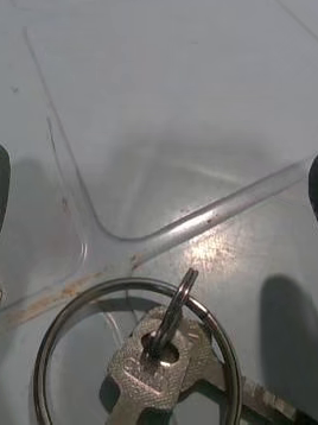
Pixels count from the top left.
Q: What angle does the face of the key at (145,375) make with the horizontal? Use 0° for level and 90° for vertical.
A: 6°
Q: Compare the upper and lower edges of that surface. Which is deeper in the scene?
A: Upper
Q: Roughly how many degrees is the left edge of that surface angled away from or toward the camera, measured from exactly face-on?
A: 9° toward
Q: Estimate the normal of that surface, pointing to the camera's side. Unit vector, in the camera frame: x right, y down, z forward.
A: x=0.16, y=-0.63, z=-0.76
